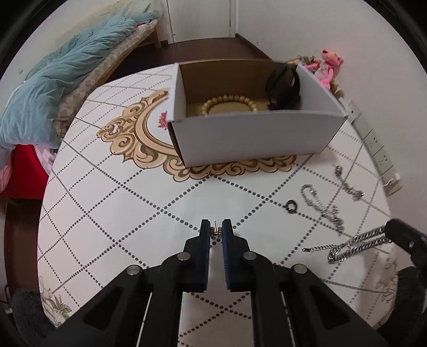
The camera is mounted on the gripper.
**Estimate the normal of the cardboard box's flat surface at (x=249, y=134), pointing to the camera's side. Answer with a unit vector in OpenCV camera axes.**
x=0.14, y=0.87, z=-0.47

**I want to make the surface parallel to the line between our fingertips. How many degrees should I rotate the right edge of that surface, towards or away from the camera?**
Turn it towards the camera by 8 deg.

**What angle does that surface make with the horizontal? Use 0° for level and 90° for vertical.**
89 deg.

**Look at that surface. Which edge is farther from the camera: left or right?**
Right.

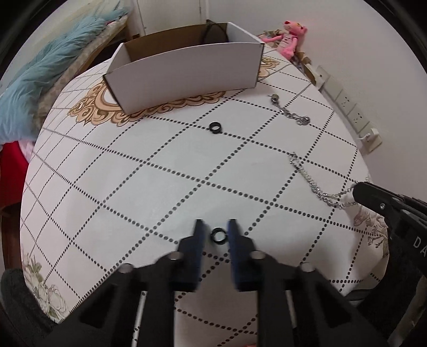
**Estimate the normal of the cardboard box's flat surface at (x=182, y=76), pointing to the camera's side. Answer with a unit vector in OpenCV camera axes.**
x=0.27, y=0.88, z=-0.39

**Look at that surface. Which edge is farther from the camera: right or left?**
Right.

